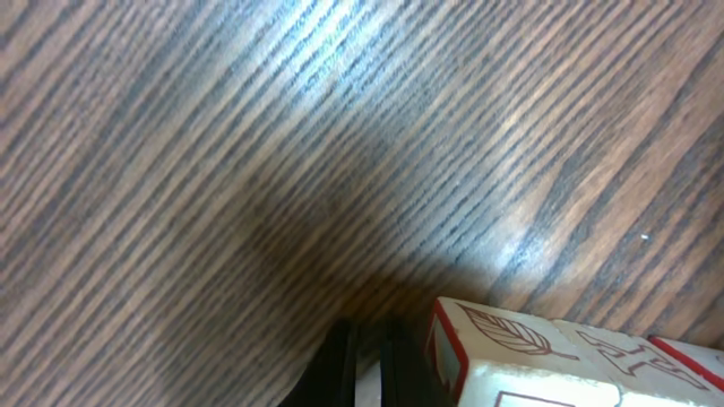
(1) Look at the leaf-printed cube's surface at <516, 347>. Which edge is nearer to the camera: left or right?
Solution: left
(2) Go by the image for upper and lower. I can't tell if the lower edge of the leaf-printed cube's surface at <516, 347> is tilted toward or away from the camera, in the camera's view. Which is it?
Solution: toward
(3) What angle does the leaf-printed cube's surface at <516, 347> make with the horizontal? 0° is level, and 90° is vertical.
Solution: 89°
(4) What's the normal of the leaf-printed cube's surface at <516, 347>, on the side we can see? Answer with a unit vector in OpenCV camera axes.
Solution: (0.20, -0.96, -0.18)
